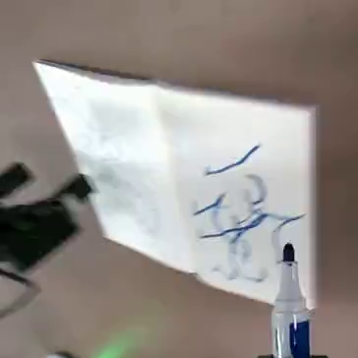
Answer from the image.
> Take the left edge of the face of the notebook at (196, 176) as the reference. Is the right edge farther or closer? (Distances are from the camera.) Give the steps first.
Normal (right, down, forward): [-0.65, 0.43, -0.63]
Result: Closer.
